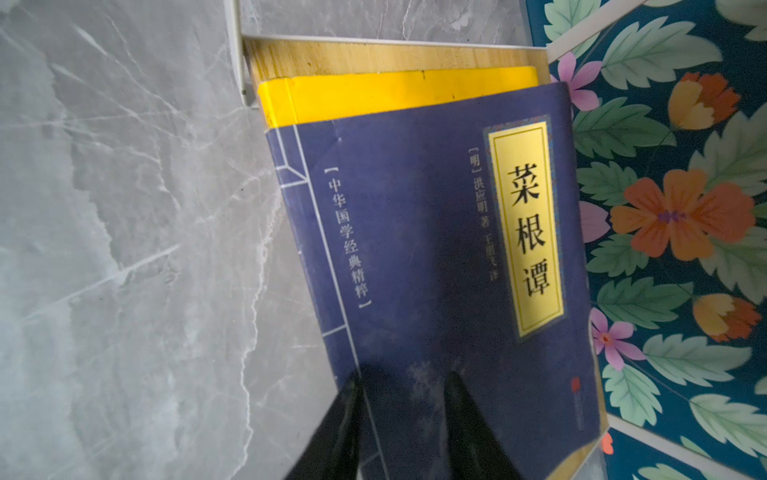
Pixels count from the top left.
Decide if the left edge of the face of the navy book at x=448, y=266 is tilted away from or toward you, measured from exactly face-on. toward me
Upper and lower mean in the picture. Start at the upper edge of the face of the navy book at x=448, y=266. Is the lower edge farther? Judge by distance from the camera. yes
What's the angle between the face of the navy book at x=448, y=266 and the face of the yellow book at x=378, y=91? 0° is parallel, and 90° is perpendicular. 4°
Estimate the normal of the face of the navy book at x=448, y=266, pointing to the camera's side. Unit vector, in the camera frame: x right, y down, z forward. [0.33, 0.09, -0.94]
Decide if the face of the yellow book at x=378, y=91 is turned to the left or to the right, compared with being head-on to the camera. to the right
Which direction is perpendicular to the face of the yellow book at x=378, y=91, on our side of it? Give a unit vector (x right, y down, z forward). [0.38, 0.05, -0.92]
